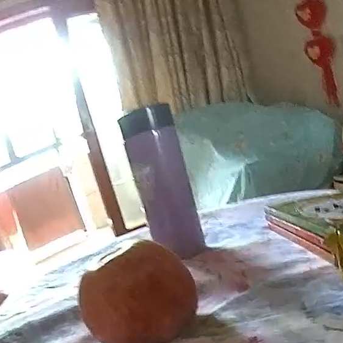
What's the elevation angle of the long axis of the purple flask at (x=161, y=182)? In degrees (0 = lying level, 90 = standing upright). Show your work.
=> Ends: lower (x=185, y=258); upper (x=138, y=108)
Axis, upper to lower (right, down, forward): [0.29, 0.96, 0.03]
Up: [-0.27, -0.96, -0.09]
Result: 86°.
